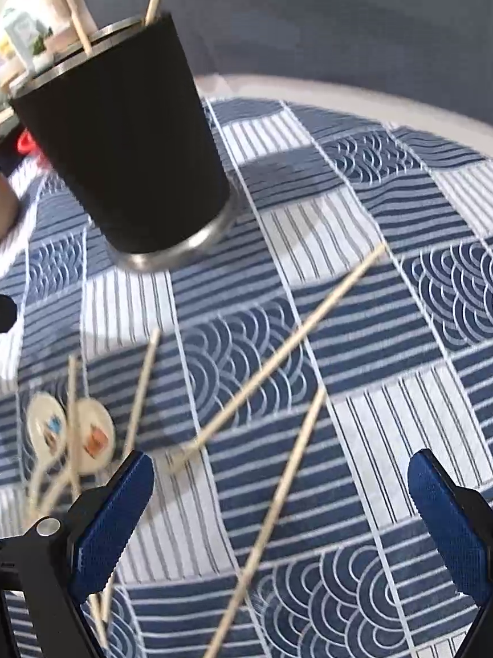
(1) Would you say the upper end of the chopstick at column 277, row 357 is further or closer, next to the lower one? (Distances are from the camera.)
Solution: Further.
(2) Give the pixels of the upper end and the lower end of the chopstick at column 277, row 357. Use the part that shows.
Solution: column 384, row 243 and column 171, row 471
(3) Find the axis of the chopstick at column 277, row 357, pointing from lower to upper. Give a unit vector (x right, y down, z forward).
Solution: x=0.69, y=-0.71, z=0.16
